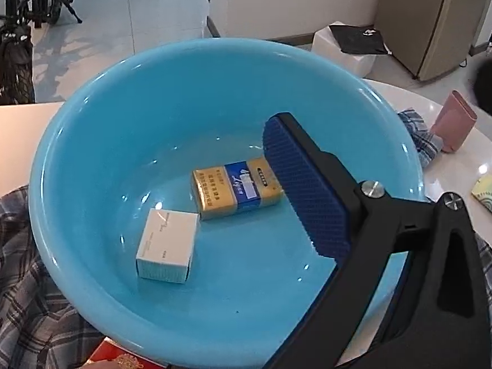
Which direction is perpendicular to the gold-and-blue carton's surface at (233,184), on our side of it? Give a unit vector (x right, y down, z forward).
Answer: [0.16, -0.57, -0.81]
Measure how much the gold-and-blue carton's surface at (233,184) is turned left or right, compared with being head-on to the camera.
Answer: right by 9°
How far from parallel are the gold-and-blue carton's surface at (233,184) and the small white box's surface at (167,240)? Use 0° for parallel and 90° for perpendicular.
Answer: 3°
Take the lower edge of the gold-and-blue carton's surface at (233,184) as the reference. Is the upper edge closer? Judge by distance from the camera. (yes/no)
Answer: no
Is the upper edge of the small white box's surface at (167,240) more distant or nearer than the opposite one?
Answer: more distant
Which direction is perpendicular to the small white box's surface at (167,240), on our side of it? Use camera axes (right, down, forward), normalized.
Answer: [0.16, -0.53, -0.83]
